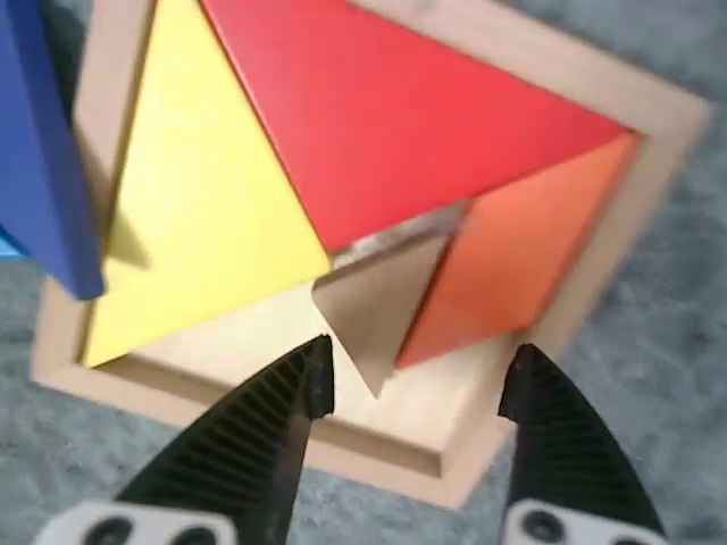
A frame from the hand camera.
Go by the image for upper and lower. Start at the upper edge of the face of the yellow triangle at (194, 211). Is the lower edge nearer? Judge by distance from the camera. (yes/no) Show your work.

Normal (right, down, forward): [-0.04, 0.43, -0.90]
Result: No

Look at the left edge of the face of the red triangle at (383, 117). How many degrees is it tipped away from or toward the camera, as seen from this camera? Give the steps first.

Normal (right, down, forward): [-0.03, 0.46, -0.89]
Result: 0 degrees

